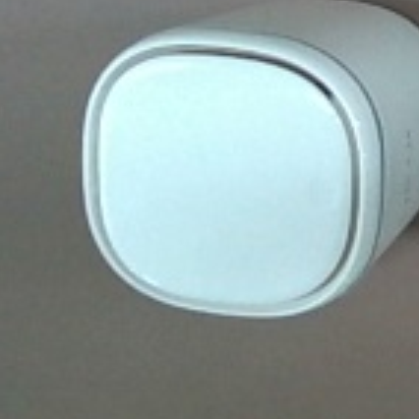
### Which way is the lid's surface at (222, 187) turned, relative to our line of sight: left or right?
left

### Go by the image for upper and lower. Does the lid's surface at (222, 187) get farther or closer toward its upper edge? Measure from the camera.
closer

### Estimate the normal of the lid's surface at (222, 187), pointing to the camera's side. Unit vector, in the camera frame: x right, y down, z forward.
[-0.44, 0.30, -0.84]

